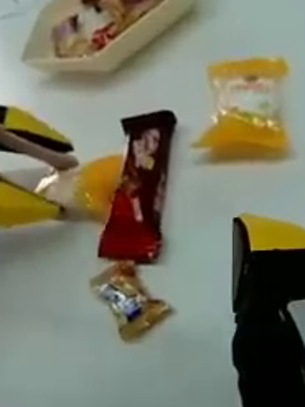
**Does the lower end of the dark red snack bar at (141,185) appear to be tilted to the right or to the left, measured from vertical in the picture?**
To the left

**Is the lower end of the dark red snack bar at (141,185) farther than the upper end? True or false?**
False

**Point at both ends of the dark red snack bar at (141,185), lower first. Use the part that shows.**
(129,262) and (152,108)

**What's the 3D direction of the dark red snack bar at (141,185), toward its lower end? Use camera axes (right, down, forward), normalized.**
[-0.11, 0.91, -0.39]

